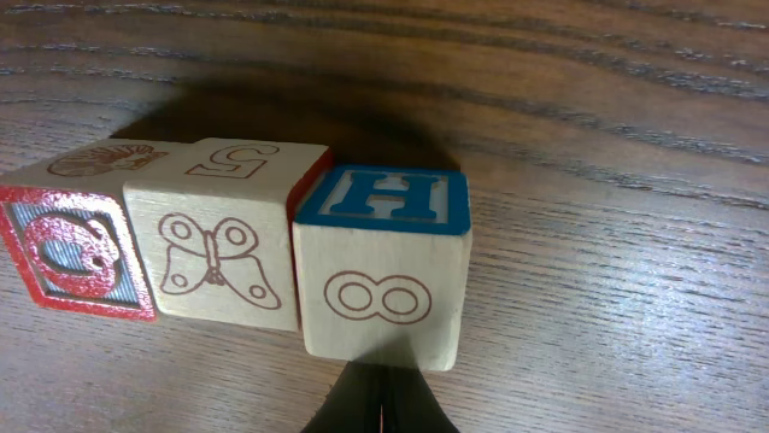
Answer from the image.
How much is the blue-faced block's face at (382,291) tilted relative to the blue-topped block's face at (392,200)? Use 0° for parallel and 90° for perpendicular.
88 deg
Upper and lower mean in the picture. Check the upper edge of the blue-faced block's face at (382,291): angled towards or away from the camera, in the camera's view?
towards the camera
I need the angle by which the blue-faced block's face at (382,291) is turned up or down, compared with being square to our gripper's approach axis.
down by 1 deg
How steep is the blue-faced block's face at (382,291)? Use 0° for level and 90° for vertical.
2 deg
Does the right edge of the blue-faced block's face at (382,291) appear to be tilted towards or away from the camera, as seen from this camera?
towards the camera
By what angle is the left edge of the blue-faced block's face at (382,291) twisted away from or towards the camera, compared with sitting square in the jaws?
away from the camera by 7 deg
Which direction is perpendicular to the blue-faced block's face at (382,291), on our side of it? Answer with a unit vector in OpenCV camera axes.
(-0.12, 0.44, -0.89)
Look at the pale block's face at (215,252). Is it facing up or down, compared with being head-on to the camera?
down
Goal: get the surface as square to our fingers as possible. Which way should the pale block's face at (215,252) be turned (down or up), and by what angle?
turn it up by 1 deg
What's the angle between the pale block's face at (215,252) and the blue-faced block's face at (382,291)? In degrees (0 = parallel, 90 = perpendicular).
1 deg
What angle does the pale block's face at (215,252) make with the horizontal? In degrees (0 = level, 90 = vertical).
1 deg
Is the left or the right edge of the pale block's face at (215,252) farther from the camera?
the left edge
